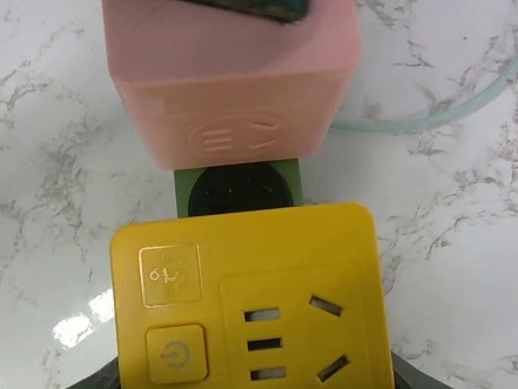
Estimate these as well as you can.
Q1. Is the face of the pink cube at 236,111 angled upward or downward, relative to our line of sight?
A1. downward

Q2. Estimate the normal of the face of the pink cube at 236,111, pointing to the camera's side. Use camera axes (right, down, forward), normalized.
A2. [0.09, 0.92, -0.38]

